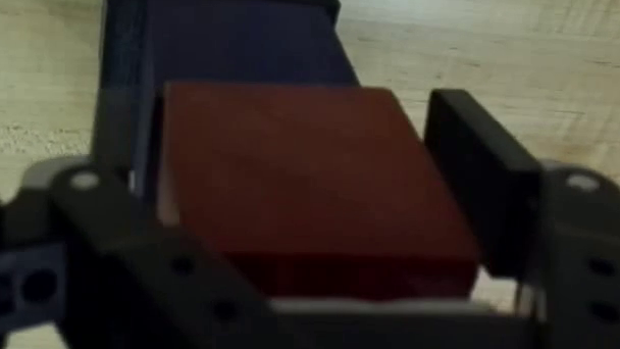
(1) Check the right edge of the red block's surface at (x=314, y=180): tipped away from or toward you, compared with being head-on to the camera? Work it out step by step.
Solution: Normal (right, down, forward): x=0.17, y=-0.75, z=-0.64
Result: away
